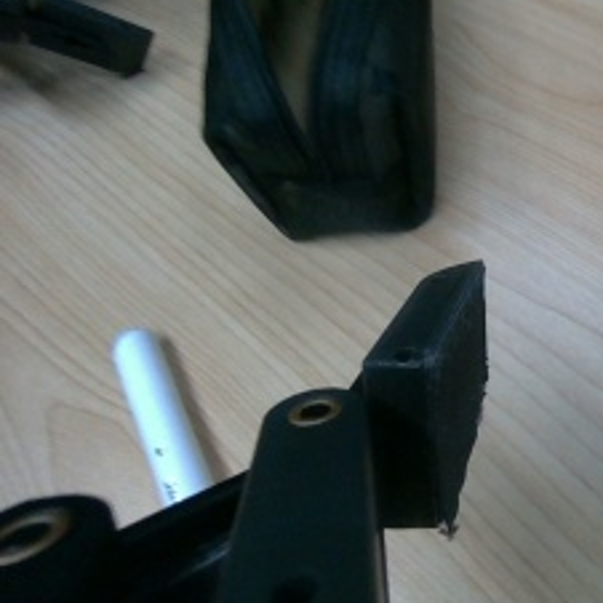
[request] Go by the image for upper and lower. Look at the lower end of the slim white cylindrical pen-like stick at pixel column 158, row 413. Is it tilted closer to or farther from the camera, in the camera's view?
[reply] closer
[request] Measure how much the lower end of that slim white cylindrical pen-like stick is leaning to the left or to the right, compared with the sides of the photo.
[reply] 20 degrees right
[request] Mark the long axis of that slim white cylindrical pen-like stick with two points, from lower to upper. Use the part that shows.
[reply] column 189, row 495 and column 128, row 331
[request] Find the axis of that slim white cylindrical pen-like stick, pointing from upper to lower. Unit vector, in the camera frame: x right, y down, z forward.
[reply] x=0.37, y=0.67, z=-0.65
